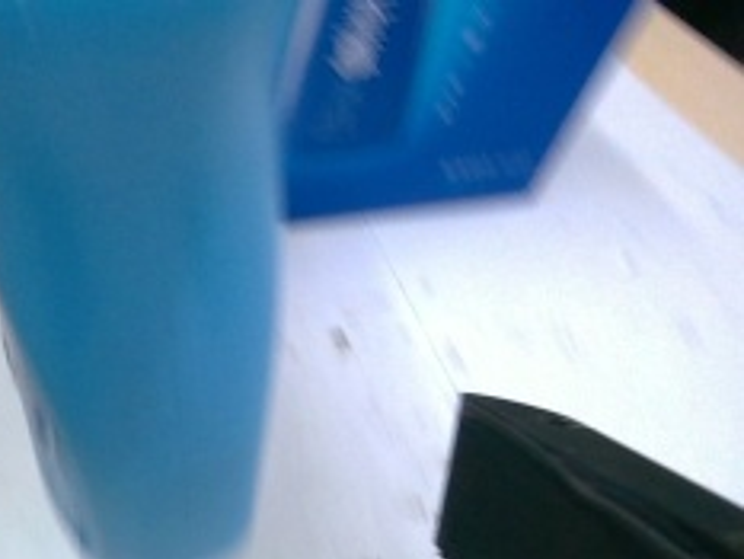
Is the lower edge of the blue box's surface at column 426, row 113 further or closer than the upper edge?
further
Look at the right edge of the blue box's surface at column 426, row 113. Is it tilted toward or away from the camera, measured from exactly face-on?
away
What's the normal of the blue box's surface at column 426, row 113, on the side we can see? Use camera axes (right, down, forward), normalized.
x=0.35, y=0.70, z=-0.62
